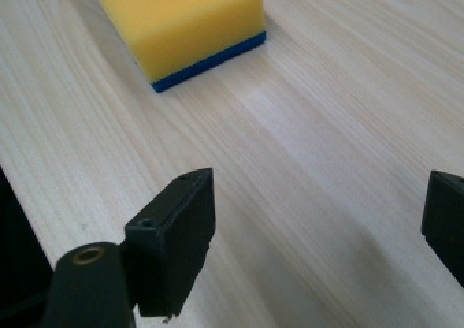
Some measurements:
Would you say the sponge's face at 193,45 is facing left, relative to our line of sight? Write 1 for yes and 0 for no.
0
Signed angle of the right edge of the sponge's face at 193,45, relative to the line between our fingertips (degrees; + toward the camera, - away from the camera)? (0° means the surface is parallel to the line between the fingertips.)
-34
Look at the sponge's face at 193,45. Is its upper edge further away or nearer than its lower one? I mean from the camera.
Nearer
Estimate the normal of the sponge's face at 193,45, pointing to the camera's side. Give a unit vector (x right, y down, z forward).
x=0.48, y=0.75, z=-0.46
